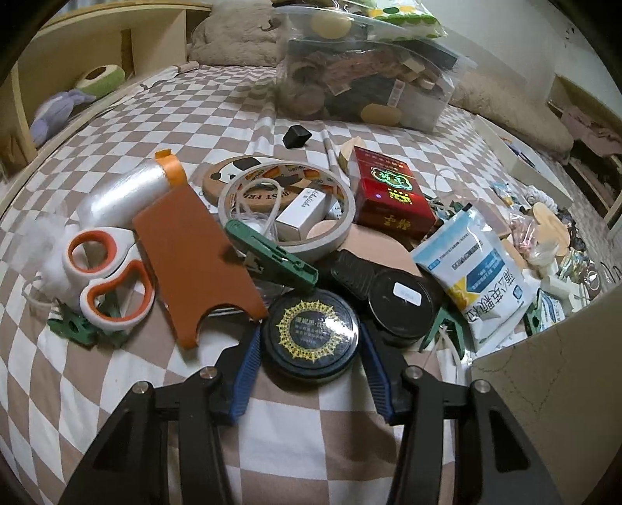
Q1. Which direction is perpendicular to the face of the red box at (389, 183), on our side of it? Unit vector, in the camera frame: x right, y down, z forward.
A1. x=0.21, y=-0.64, z=-0.74

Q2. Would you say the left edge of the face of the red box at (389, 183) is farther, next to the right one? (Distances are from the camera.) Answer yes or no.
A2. no

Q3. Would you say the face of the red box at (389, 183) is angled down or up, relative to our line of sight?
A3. up

